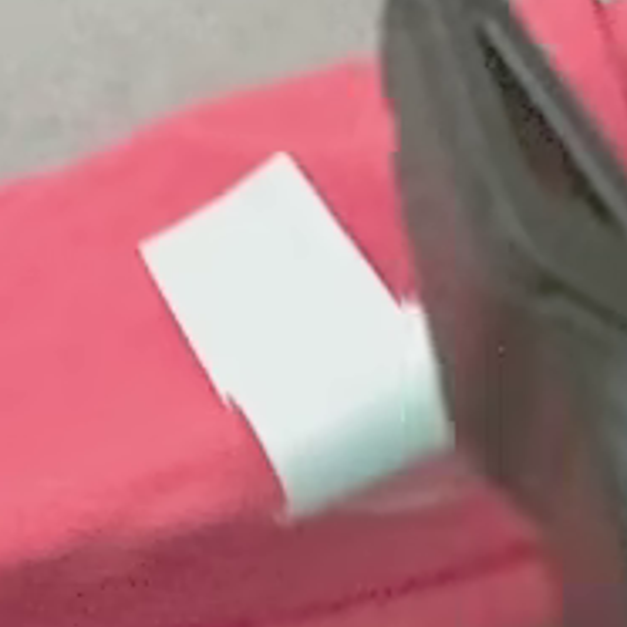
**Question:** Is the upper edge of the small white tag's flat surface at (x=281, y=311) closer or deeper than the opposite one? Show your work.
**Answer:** Normal (right, down, forward): (-0.36, -0.71, -0.61)
Result: Deeper.

